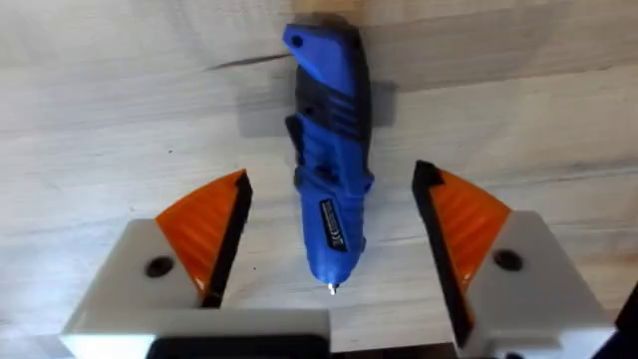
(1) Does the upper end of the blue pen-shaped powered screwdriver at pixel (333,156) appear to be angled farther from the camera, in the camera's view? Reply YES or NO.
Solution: NO
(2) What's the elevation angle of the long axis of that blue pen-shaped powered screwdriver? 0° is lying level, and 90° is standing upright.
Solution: 3°
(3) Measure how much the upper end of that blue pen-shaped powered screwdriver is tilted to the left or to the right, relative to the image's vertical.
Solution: 0°
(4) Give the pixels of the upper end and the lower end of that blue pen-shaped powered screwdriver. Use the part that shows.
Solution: (333,14) and (333,293)
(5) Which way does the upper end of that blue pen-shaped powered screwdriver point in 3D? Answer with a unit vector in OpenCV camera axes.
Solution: [-0.02, -0.84, -0.54]
